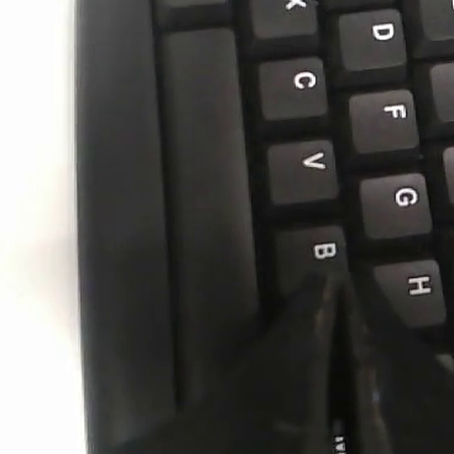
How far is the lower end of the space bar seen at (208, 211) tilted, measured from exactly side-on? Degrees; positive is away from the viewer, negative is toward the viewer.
-9
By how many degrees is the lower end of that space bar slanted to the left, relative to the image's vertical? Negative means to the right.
-4
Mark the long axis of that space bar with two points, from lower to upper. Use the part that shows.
(219, 399) and (195, 28)
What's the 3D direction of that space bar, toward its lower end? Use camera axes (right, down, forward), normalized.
[0.08, 0.99, -0.12]
